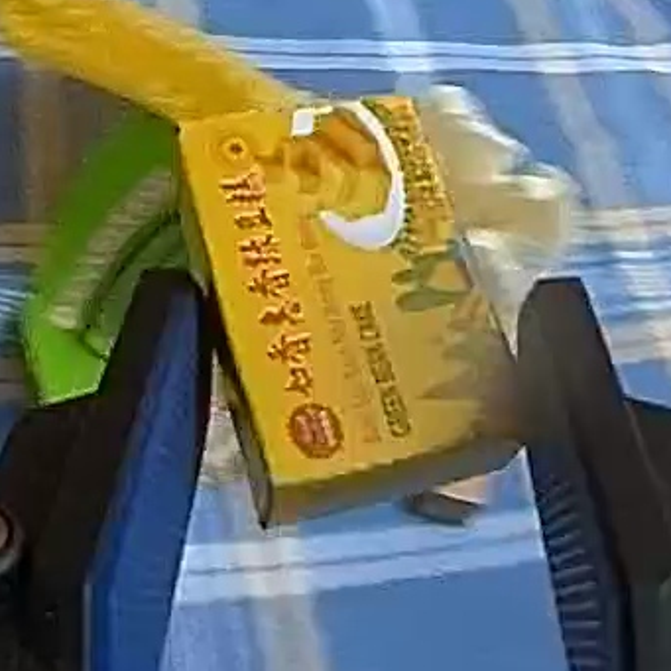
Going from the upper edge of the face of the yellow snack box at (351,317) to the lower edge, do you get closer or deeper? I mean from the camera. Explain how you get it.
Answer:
Normal (right, down, forward): (0.08, -0.33, -0.94)
Result: closer
